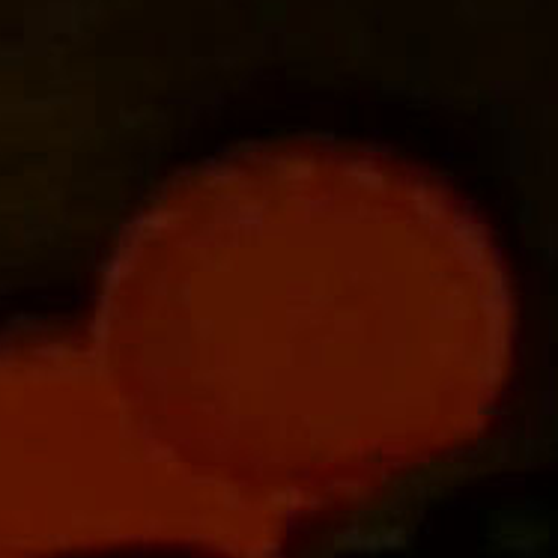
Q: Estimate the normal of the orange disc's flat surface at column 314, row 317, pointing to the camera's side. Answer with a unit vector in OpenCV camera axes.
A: [-0.15, 0.49, -0.86]
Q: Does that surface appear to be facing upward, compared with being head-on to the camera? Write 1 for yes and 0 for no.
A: 0
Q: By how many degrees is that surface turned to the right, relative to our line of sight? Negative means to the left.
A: -9
